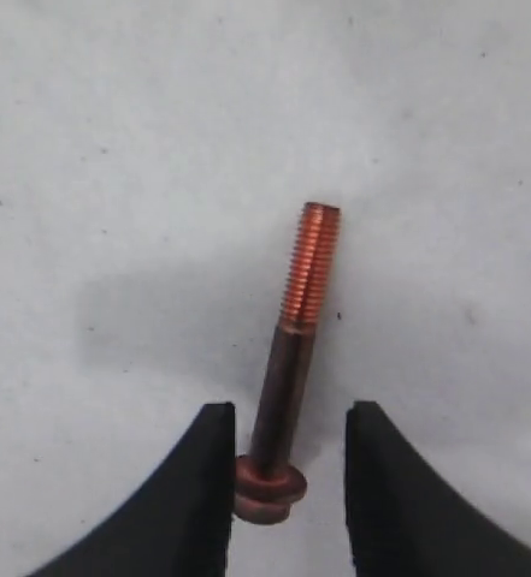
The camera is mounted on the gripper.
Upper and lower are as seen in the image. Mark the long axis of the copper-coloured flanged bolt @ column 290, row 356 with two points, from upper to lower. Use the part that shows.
column 322, row 204 and column 256, row 523
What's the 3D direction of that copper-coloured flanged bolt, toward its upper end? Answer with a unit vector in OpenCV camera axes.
(0.19, -0.97, -0.15)
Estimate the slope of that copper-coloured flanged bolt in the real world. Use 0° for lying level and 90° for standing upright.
6°
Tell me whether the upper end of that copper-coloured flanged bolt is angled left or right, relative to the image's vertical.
right
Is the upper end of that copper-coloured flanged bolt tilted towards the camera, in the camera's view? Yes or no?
yes
